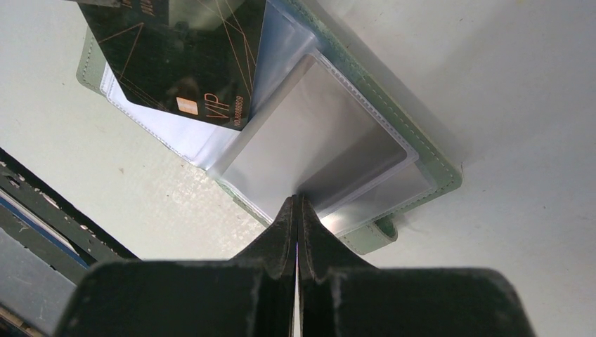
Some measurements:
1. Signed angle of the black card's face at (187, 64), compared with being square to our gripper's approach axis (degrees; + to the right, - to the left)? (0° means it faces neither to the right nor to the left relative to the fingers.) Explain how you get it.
Normal (right, down, forward): [-0.06, 0.79, -0.62]
Fingers: [0.00, -0.78, 0.63]
Result: -3
